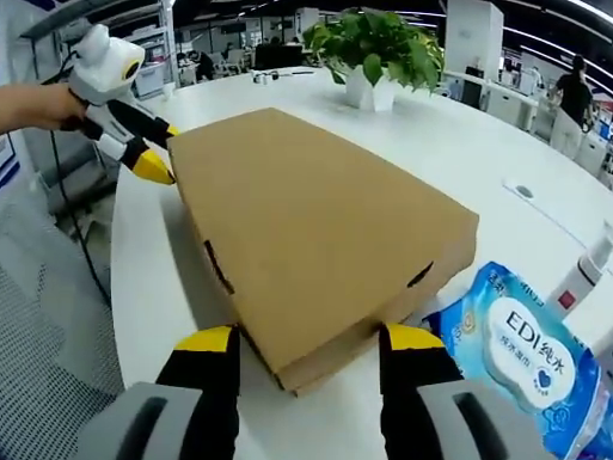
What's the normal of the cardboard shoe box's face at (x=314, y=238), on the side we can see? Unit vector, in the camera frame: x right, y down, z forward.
(-0.04, -0.72, -0.69)
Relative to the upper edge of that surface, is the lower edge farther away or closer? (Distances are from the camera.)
closer
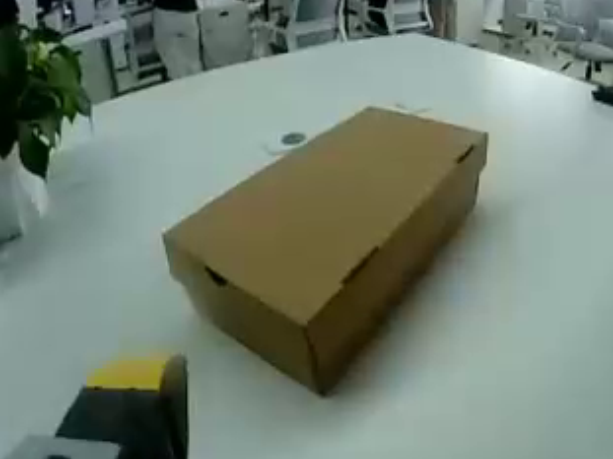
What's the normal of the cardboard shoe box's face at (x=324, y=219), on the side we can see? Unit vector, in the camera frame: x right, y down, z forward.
(-0.13, -0.79, -0.61)
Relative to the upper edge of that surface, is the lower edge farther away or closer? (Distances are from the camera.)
closer
